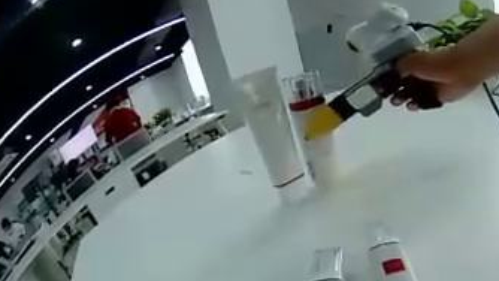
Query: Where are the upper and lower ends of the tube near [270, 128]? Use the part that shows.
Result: [246, 74] and [294, 183]
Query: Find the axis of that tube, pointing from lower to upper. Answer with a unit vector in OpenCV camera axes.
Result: (-0.44, -0.89, -0.15)
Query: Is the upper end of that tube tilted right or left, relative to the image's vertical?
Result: Left.
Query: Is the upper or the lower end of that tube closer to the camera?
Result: Upper.
